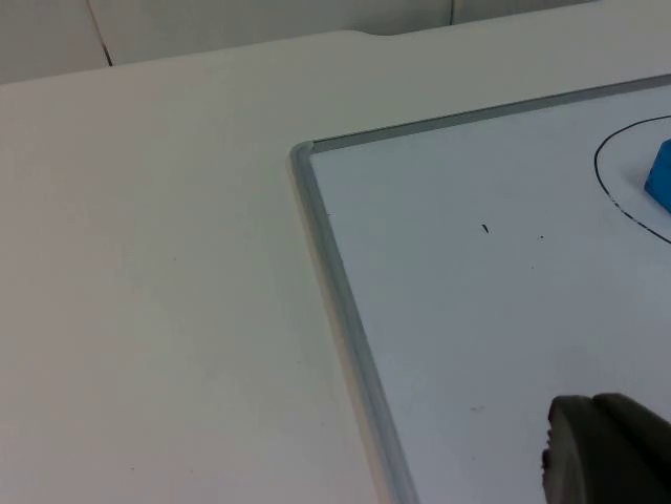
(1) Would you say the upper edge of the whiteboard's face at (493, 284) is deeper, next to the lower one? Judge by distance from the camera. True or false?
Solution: True.
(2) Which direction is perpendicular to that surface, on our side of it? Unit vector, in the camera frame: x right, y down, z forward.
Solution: (-0.06, -0.66, -0.75)
